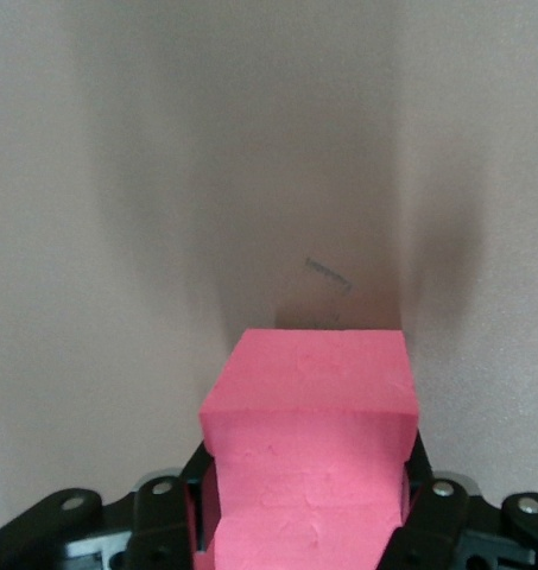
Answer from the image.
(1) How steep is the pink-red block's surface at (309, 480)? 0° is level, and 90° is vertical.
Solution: 8 degrees
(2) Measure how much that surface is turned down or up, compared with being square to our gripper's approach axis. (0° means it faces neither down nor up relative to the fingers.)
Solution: down by 11 degrees
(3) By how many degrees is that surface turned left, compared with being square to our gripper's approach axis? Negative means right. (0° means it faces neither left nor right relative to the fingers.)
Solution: 1
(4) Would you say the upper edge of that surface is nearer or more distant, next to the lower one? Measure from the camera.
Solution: nearer
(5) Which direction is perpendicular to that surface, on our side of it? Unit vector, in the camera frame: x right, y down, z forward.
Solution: [-0.17, 0.27, -0.95]
